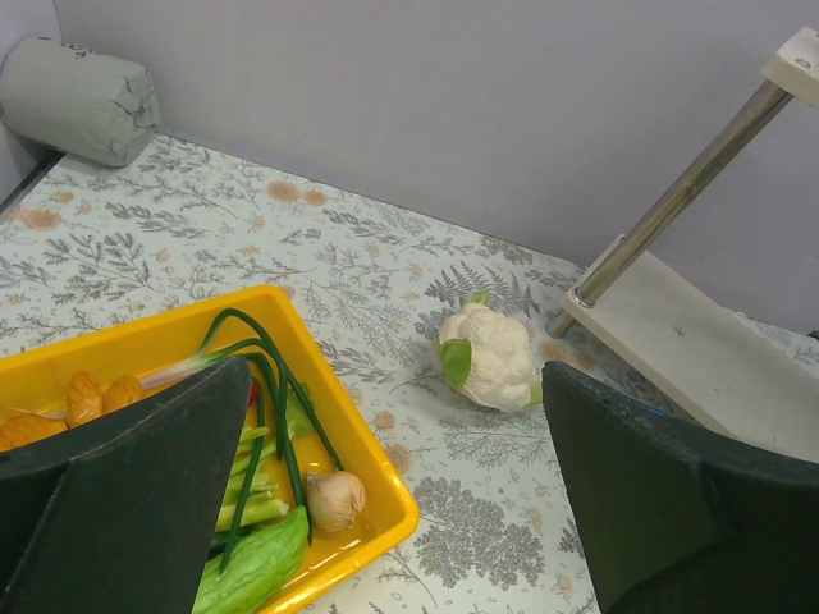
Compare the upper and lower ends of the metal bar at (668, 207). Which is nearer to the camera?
the upper end

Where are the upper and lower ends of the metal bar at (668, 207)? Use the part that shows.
(780, 87) and (580, 302)

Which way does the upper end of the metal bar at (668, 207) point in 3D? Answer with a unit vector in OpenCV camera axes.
x=0.31, y=-0.60, z=-0.74

